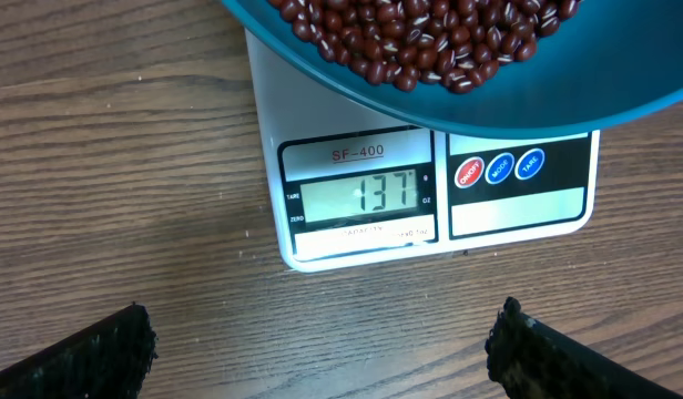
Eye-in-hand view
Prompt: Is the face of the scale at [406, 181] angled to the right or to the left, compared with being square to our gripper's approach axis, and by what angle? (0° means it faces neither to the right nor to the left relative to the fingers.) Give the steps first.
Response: Normal (right, down, forward): (0.11, 0.23, -0.97)
Fingers: (-0.03, -0.44, 0.90)
Result: 4° to the right.

